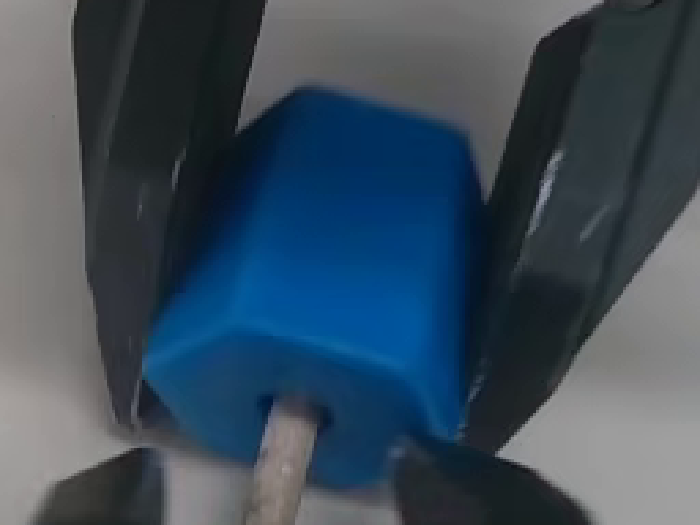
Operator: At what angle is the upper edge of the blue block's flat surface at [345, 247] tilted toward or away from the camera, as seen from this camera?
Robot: away by 42 degrees
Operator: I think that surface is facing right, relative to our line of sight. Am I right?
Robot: yes
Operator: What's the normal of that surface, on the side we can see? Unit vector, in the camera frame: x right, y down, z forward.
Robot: (0.19, -0.65, -0.74)
